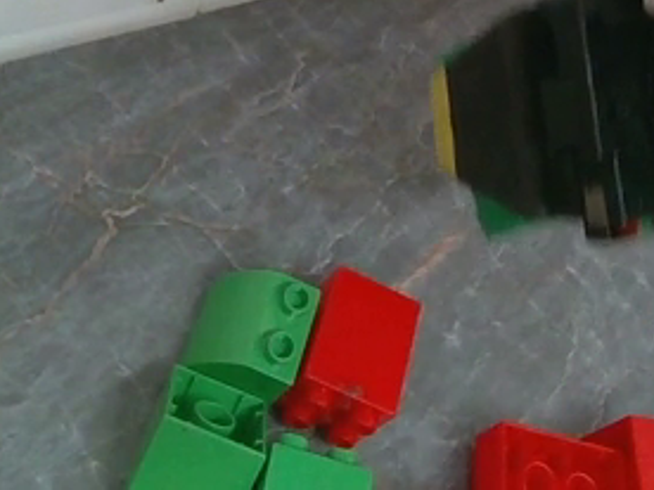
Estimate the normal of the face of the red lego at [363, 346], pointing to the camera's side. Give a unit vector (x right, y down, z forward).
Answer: (0.35, -0.39, -0.85)
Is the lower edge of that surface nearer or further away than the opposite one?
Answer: nearer
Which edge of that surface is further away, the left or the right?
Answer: right
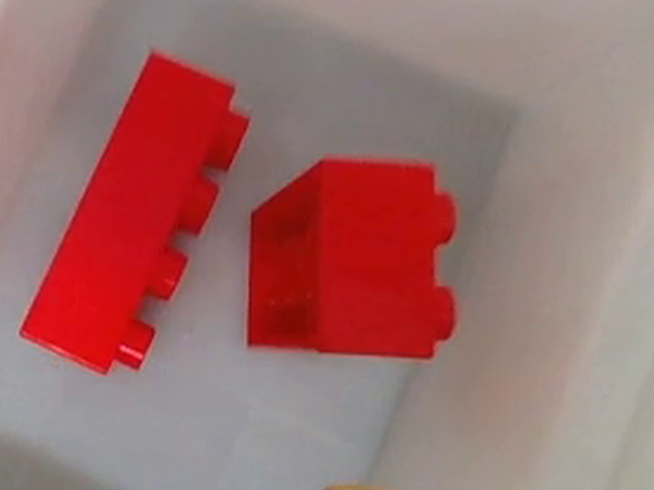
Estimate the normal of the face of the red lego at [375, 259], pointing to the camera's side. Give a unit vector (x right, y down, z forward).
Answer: (0.21, -0.12, -0.97)
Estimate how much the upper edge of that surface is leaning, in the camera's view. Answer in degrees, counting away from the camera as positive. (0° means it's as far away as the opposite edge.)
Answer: 6
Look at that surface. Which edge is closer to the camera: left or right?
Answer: left
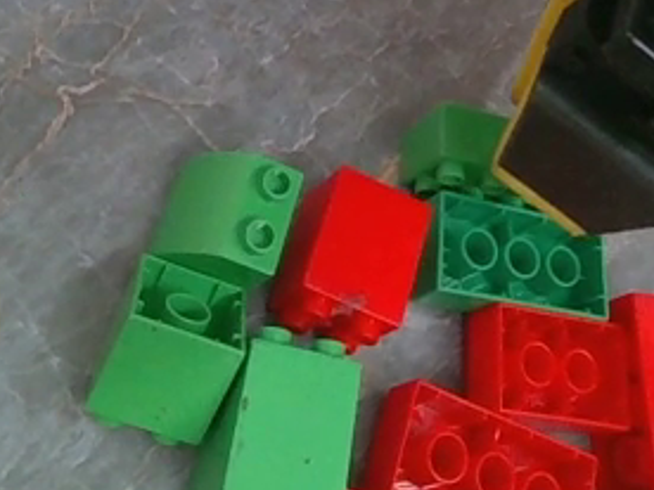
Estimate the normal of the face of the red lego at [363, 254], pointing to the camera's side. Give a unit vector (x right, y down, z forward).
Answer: (0.37, -0.24, -0.90)
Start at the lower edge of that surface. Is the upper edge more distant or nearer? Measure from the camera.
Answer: more distant
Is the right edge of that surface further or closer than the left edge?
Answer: further
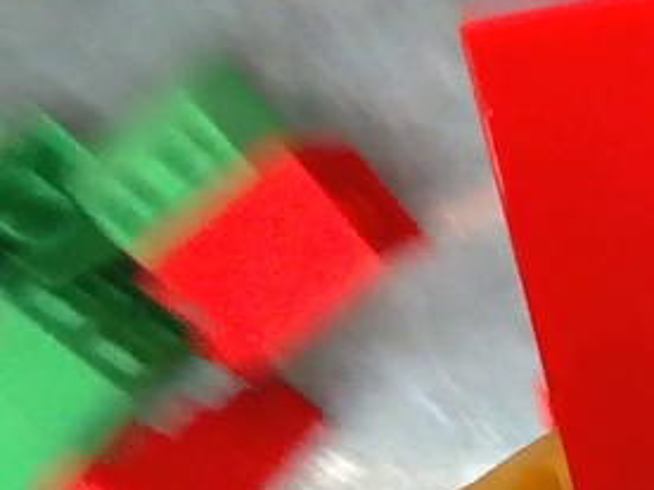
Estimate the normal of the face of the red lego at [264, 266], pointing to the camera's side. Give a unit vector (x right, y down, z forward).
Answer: (-0.39, 0.12, -0.91)
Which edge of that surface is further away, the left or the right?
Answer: left
